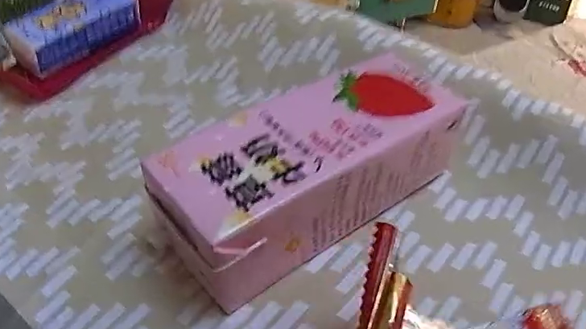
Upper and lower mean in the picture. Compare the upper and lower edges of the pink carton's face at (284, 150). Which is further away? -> Upper.
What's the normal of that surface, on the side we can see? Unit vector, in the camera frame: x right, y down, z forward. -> (0.01, -0.75, -0.66)
